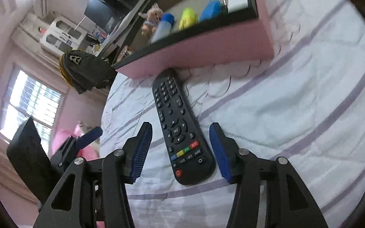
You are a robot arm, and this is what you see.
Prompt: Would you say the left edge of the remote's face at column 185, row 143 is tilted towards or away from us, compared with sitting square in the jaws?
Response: Away

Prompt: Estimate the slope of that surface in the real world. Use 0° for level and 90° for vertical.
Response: 2°

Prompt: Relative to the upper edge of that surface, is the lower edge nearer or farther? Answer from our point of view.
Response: Nearer

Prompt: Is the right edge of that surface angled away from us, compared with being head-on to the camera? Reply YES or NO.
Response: NO

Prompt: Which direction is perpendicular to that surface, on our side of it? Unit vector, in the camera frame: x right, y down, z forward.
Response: [-0.62, -0.29, -0.73]

